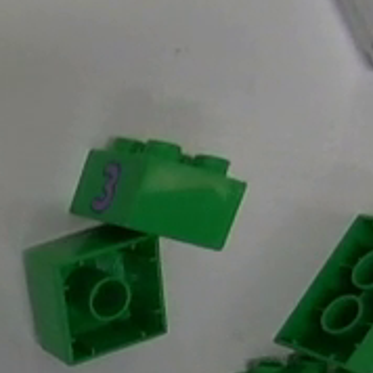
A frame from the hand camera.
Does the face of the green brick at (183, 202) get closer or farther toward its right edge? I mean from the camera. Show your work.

Normal (right, down, forward): x=0.55, y=0.10, z=-0.83
Result: Farther.

